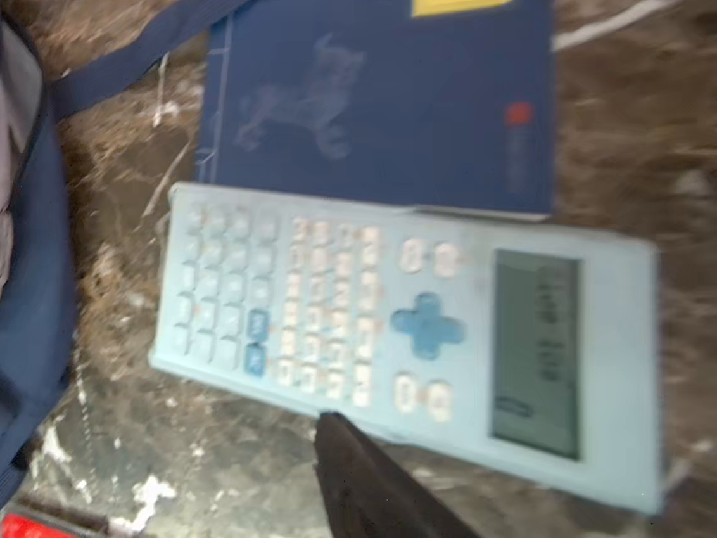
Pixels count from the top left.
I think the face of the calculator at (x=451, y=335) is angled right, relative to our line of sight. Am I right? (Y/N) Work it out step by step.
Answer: Normal (right, down, forward): (0.11, 0.01, -0.99)
Result: Y
